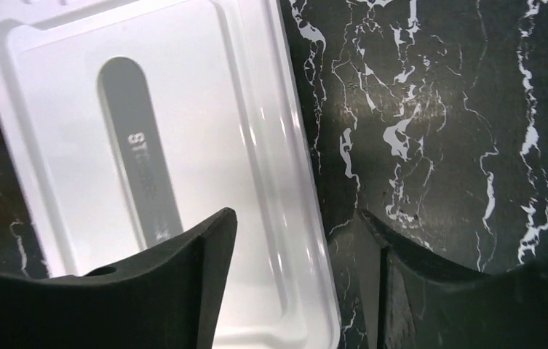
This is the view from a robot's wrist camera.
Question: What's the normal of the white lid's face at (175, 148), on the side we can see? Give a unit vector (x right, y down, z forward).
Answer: x=-0.28, y=0.15, z=-0.95

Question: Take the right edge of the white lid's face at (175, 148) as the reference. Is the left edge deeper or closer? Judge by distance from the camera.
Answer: Deeper

